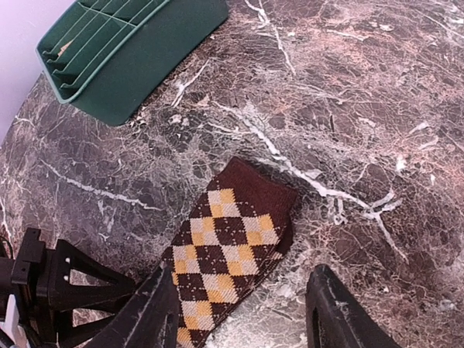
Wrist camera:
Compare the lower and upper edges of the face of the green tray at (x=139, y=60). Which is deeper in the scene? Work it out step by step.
Normal (right, down, forward): (0.70, 0.62, -0.36)
Result: Lower
